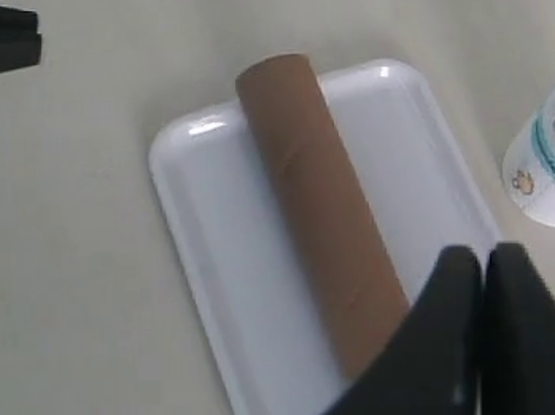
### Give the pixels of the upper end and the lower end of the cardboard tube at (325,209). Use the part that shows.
(267,59) and (385,364)

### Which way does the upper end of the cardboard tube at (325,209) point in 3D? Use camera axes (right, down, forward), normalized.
[-0.34, -0.91, 0.24]

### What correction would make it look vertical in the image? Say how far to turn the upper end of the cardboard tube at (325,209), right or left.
Turn it right by 21°

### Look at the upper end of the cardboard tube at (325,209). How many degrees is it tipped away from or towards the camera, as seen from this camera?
Away from the camera by 13°

